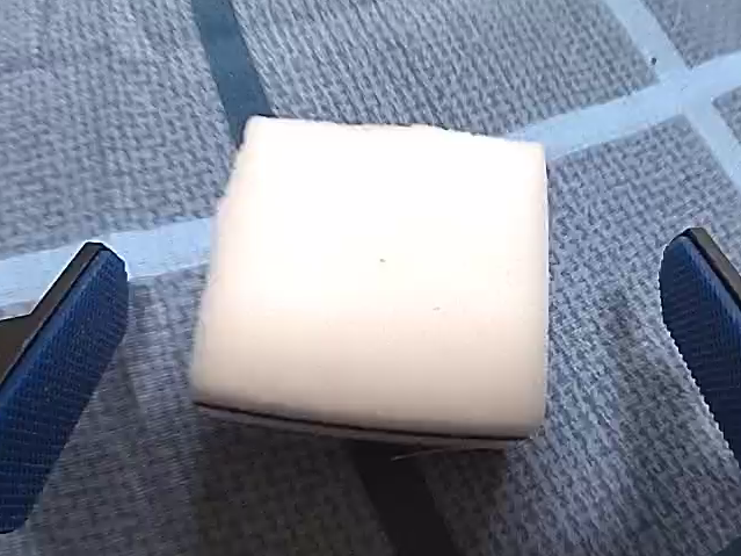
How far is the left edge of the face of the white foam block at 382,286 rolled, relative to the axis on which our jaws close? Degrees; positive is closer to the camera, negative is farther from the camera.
2
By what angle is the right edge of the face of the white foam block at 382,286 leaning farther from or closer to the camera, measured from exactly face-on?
Farther by 3 deg
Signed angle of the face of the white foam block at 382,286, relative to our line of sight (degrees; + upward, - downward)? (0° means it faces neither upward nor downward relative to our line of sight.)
21
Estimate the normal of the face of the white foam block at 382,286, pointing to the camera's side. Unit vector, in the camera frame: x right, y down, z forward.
x=0.04, y=-0.37, z=-0.93
